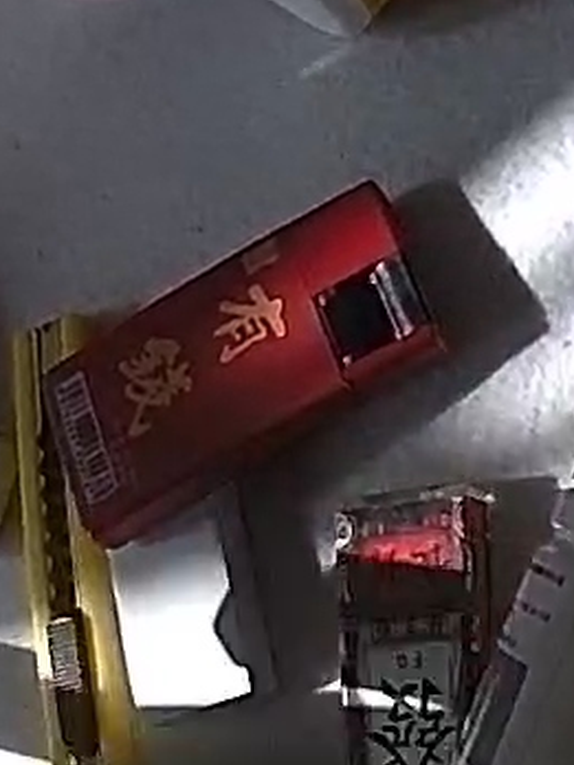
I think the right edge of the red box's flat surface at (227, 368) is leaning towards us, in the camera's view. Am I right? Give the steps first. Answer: Normal (right, down, forward): x=-0.39, y=-0.30, z=-0.87
Result: yep
